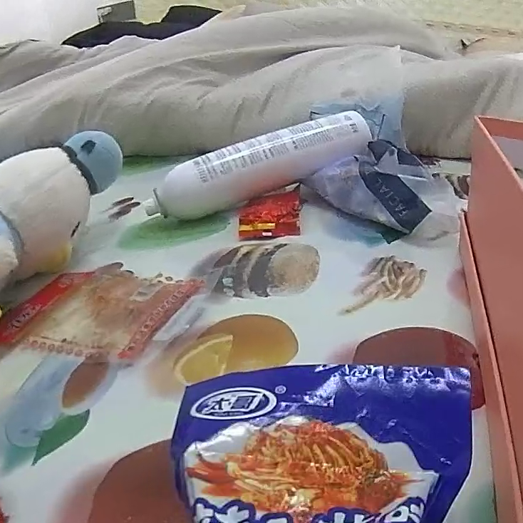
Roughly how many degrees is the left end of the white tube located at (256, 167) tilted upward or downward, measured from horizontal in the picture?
21° downward
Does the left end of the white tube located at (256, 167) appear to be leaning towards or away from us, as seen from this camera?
Towards us
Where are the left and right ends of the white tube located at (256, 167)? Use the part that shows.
(146, 213) and (369, 129)
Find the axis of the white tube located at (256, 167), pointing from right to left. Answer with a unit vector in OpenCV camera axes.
[-0.91, 0.39, -0.14]
